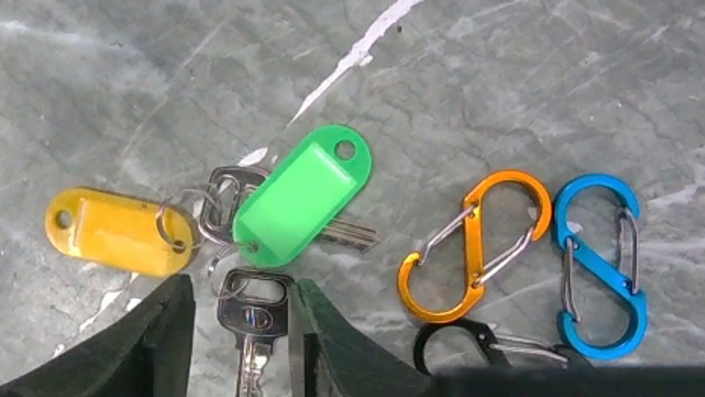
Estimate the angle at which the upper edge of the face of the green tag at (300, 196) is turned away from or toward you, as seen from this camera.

5 deg away from me.

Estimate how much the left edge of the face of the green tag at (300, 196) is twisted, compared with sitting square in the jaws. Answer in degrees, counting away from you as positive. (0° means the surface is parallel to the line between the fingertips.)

8

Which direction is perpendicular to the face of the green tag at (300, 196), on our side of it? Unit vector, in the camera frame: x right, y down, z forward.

x=0.02, y=-0.08, z=-1.00

